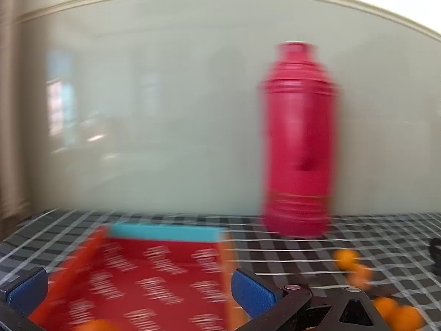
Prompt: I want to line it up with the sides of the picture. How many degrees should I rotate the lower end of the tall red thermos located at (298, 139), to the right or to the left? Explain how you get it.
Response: Ends: lower (293, 237); upper (291, 42)
Result: 0 deg.

